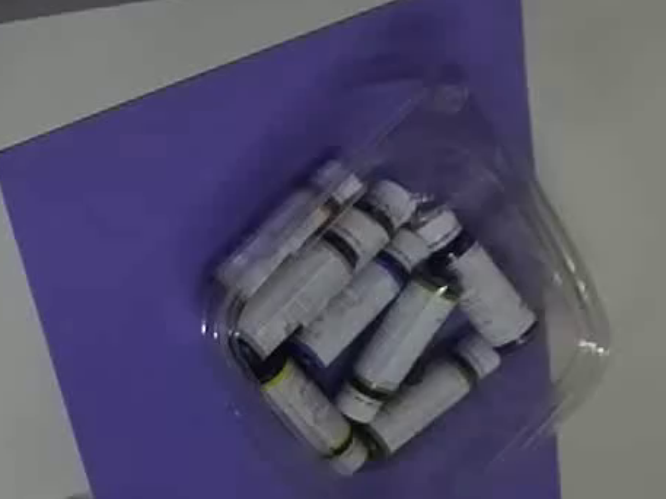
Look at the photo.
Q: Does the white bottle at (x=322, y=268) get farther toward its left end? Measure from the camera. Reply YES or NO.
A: NO
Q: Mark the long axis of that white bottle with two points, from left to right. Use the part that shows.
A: (x=244, y=340) and (x=405, y=190)
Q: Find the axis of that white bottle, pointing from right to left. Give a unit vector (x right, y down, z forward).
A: [-0.66, 0.63, -0.42]
